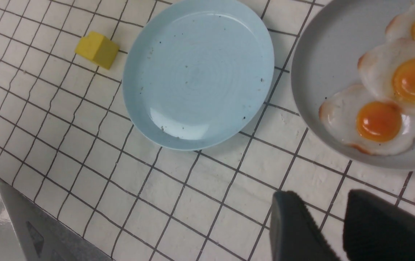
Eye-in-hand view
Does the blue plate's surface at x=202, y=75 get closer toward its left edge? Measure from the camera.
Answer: no
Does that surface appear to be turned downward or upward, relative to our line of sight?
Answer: upward
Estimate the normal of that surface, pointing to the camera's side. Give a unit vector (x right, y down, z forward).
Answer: x=-0.33, y=-0.20, z=-0.92
